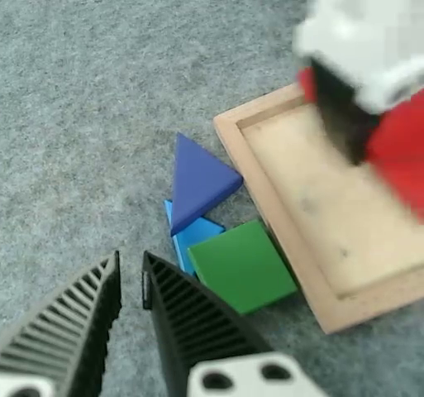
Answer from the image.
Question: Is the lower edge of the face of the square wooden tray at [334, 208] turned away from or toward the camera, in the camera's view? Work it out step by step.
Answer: Normal (right, down, forward): (-0.08, -0.50, -0.86)
Result: Toward

